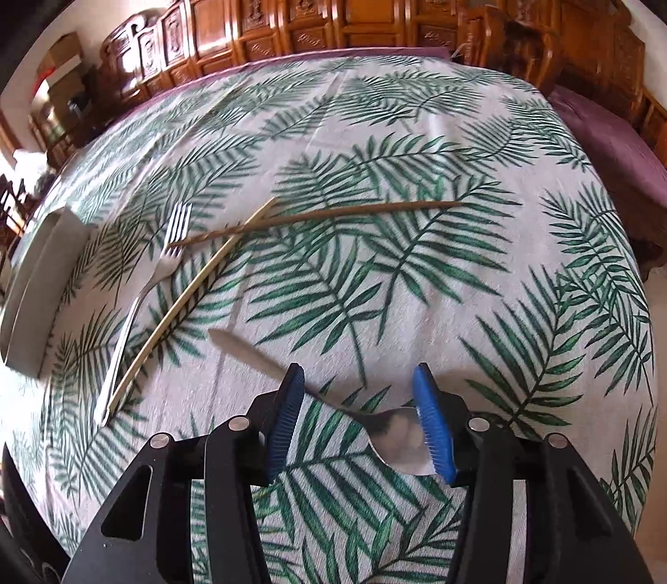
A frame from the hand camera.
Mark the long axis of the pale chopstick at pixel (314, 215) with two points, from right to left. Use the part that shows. (462, 203) and (169, 246)
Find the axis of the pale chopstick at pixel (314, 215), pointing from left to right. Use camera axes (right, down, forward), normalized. (0.99, -0.12, -0.08)
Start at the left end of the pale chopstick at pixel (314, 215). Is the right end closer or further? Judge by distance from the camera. Closer.
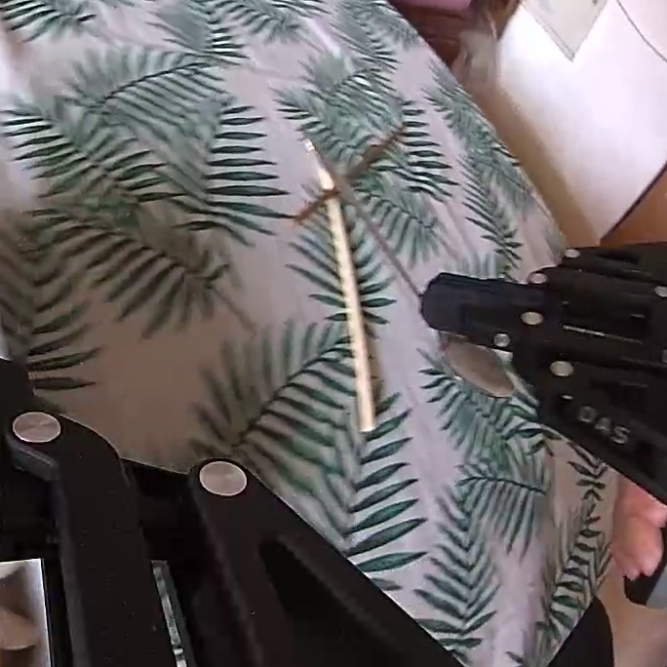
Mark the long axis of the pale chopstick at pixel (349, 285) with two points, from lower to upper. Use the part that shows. (367, 434) and (315, 138)
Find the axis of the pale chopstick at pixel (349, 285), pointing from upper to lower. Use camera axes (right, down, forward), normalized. (0.15, 0.87, -0.46)
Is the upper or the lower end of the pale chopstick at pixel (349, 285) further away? Upper.
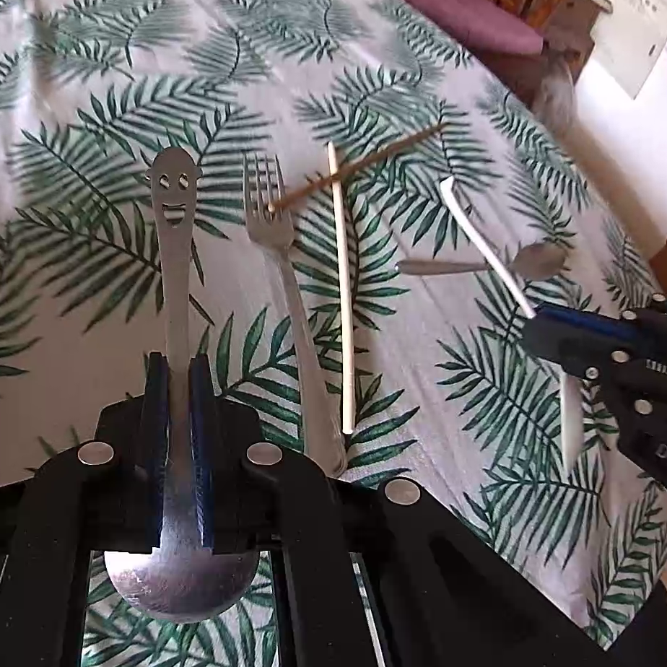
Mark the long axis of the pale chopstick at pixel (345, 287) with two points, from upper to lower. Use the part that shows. (330, 141) and (347, 434)
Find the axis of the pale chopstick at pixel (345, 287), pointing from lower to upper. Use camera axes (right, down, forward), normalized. (-0.03, -0.89, 0.45)
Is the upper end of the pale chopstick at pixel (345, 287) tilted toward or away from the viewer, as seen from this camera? Away.
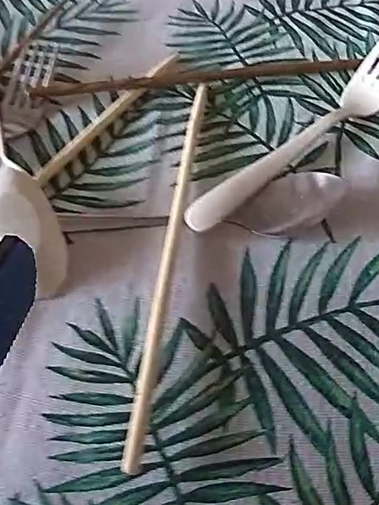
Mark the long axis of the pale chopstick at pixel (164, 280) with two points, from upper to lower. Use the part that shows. (201, 83) and (130, 474)
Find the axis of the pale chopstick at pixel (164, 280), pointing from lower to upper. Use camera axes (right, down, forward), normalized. (0.14, -0.84, 0.52)
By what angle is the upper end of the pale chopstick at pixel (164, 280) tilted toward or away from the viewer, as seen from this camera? 33 deg away.
